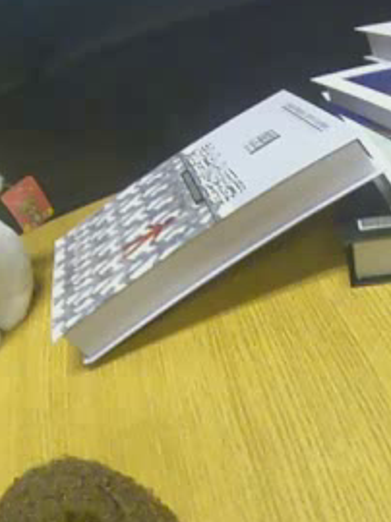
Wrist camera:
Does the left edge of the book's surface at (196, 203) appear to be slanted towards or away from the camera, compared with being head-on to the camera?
Away from the camera

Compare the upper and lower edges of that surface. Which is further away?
The upper edge

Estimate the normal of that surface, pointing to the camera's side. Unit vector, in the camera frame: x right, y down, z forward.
[-0.61, -0.65, -0.45]

